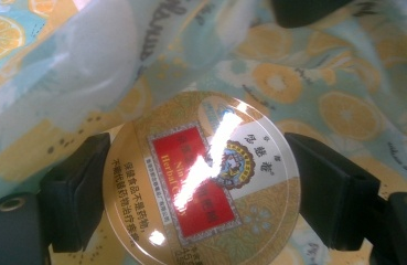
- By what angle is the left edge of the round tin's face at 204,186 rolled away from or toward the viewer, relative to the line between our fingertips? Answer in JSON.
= {"direction": "away", "degrees": 1}
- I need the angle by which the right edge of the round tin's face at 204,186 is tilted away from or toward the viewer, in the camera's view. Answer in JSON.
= {"direction": "away", "degrees": 6}
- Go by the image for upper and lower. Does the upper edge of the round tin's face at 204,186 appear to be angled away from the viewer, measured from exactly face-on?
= yes
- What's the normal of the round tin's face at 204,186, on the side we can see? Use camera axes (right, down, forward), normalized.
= [0.09, -0.39, -0.92]
